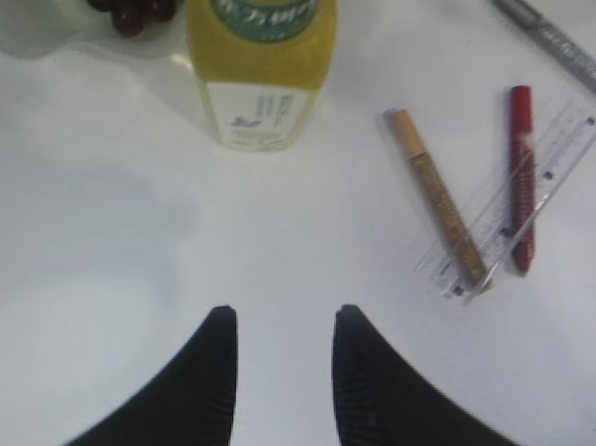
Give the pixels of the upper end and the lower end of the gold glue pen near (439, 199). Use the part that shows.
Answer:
(397, 111) and (484, 290)
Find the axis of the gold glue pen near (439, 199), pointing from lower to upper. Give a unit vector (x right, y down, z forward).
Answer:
x=-0.42, y=-0.91, z=0.03
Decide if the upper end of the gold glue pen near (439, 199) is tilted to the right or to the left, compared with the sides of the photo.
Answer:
Left.
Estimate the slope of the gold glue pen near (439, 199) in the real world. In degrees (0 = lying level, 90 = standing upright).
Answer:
0 degrees.
